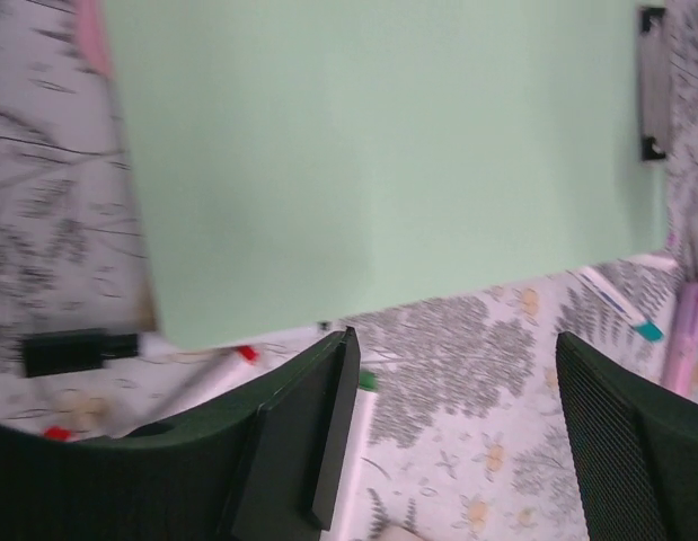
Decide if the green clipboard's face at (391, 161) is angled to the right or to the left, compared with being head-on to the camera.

To the right

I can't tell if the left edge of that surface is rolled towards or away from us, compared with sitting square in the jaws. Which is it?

Towards us

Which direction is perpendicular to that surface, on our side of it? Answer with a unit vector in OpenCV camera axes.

(0.37, 0.11, -0.92)

